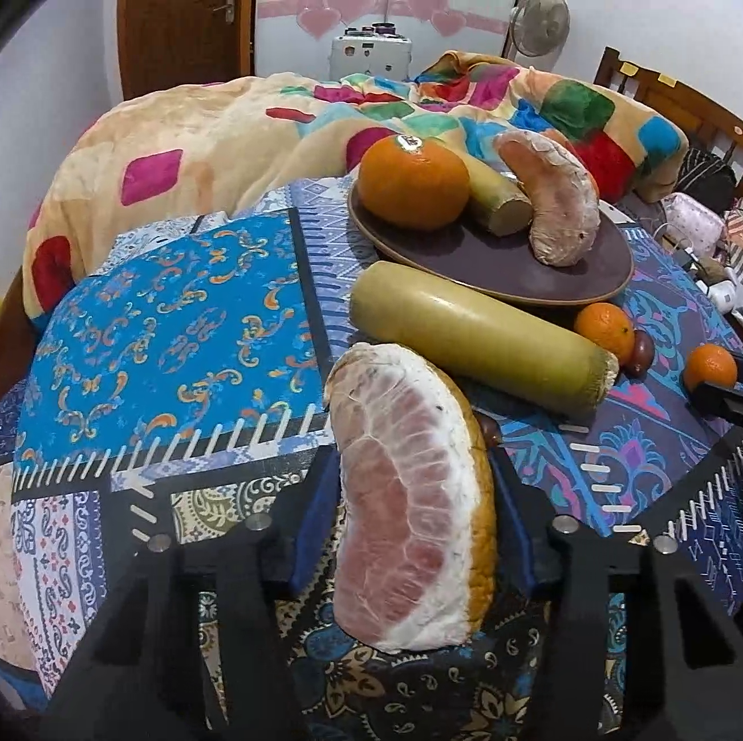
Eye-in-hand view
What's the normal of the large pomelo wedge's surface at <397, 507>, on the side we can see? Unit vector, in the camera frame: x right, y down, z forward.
(-0.53, -0.43, -0.73)
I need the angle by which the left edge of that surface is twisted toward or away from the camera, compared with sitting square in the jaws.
away by 27 degrees
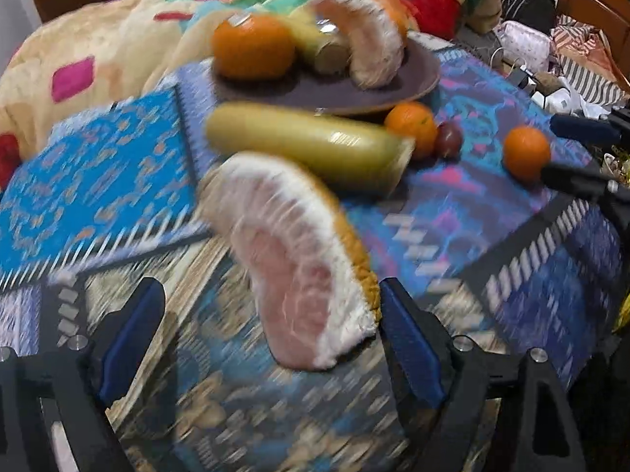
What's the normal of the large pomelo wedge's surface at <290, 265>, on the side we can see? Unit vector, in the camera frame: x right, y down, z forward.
(-0.43, -0.10, -0.90)
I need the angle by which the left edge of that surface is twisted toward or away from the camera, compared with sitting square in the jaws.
away by 35 degrees
